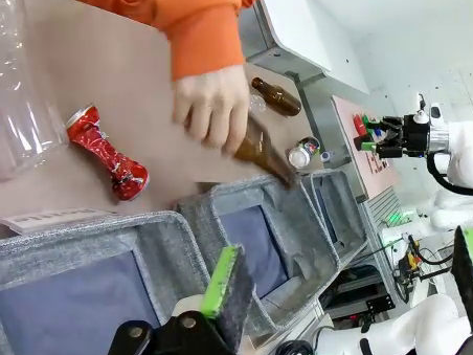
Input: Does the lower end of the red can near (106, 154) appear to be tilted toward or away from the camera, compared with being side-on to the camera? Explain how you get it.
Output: Ends: lower (140, 192); upper (74, 114)
Axis, upper to lower (right, down, forward): (0.57, 0.70, 0.44)
Result: Away from the camera
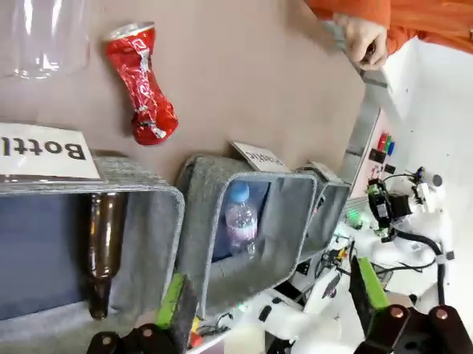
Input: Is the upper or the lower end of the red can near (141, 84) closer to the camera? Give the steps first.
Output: Ends: upper (123, 26); lower (161, 141)
Axis, lower to upper (right, down, forward): (-0.16, -0.74, -0.66)
Result: The upper end
